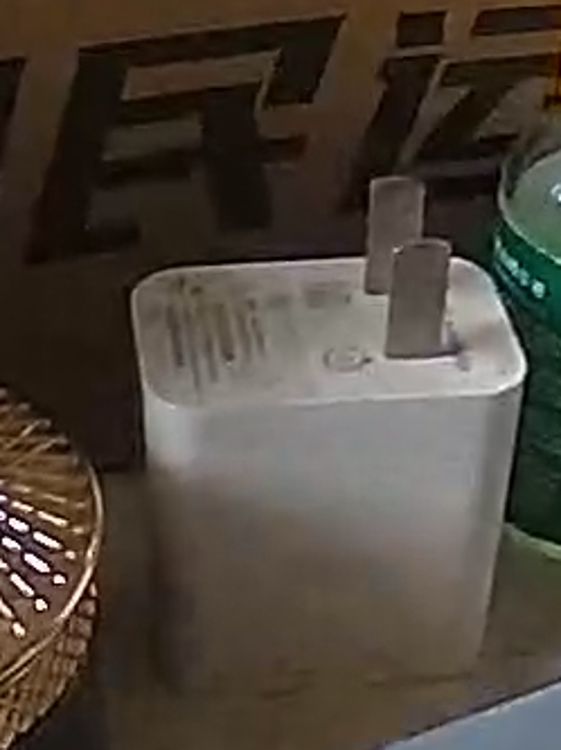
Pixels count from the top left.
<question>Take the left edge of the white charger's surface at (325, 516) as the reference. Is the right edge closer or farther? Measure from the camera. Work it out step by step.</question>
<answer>Normal (right, down, forward): [0.13, 0.60, -0.79]
Result: farther</answer>
